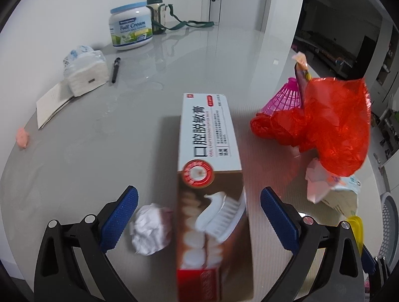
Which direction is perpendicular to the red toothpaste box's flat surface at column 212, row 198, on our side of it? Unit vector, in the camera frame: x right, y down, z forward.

[0.05, -0.55, -0.84]

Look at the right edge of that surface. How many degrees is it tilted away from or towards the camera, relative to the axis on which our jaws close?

2° away from the camera

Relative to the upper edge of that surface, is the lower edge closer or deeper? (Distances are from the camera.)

closer

